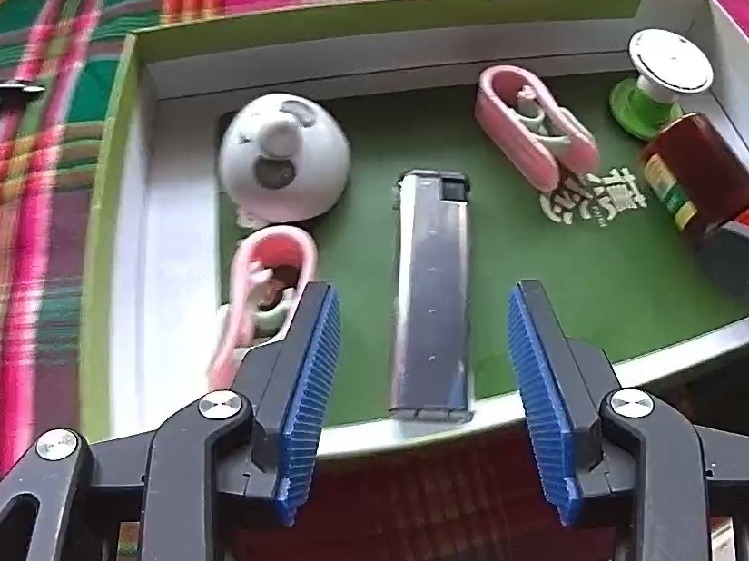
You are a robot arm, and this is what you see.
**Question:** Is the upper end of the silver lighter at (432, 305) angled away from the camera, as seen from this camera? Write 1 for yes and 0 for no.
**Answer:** 1

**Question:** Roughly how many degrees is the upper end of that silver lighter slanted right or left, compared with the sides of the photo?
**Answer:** Right by 2 degrees.

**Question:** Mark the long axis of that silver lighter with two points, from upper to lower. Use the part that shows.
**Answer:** (435, 169) and (427, 440)

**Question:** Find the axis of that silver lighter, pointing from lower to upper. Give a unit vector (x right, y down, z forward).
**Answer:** x=0.08, y=-0.90, z=0.44

